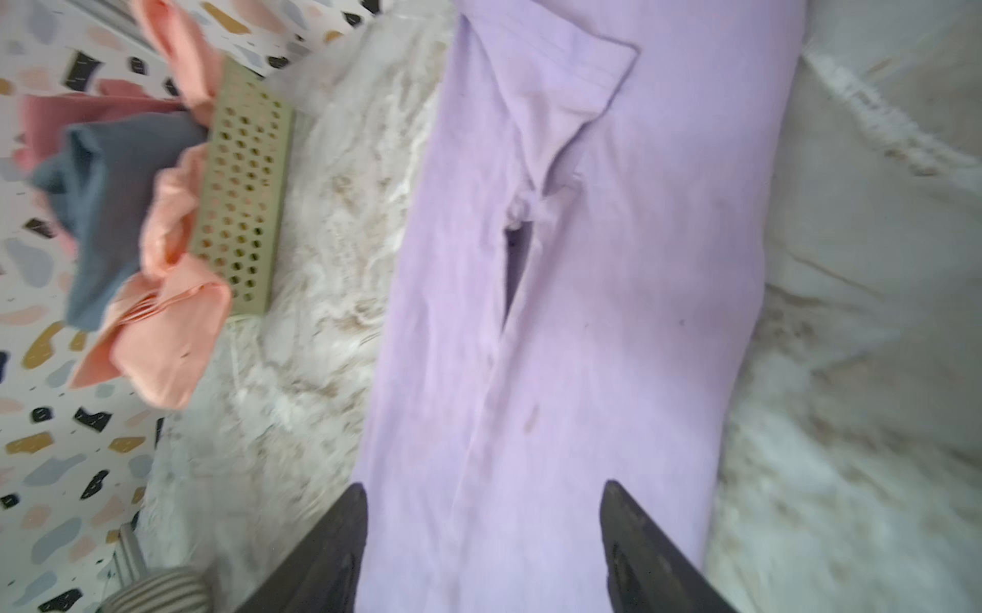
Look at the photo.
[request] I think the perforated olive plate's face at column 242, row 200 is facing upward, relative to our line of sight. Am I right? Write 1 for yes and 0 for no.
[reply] 1
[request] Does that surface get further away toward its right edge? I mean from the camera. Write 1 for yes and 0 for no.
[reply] 1
